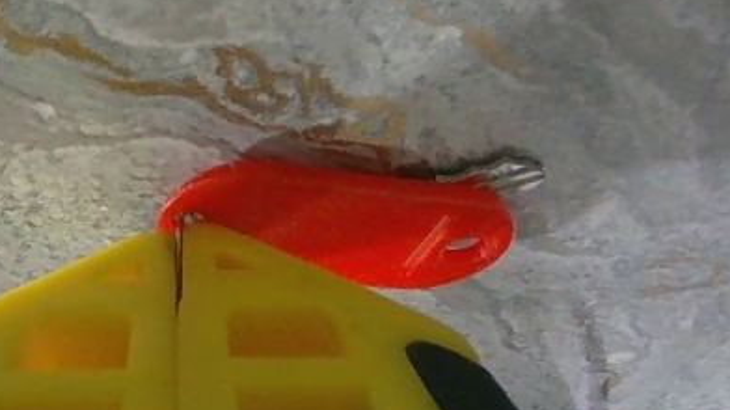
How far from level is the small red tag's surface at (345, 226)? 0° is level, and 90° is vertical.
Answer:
7°.
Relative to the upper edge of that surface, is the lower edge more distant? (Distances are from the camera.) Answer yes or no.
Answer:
Yes.
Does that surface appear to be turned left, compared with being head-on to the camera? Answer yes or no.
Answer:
No.
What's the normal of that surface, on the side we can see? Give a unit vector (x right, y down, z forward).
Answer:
[0.20, 0.77, -0.61]
